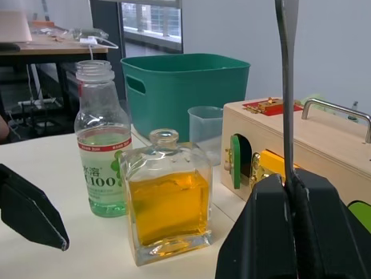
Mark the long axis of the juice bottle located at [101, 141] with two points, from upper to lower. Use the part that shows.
[96, 60] and [106, 218]
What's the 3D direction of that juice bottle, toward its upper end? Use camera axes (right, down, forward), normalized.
[0.01, -0.98, -0.21]
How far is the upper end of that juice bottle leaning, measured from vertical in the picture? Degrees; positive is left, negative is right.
4
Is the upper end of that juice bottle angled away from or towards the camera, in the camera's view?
Towards.
